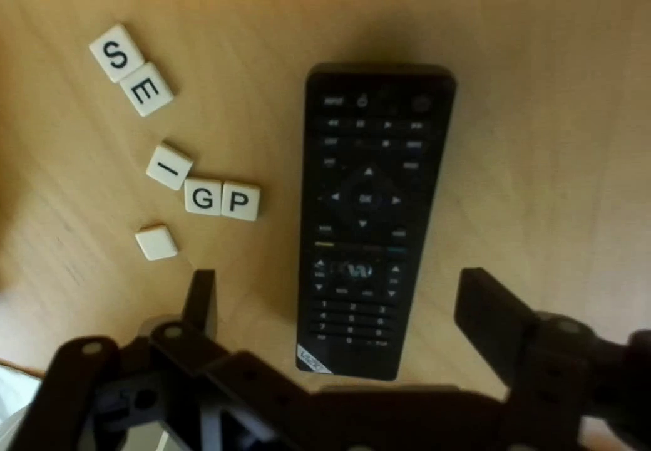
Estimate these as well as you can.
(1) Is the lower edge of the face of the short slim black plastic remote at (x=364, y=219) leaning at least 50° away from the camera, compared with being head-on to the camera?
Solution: no
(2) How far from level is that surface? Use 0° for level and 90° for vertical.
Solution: 2°
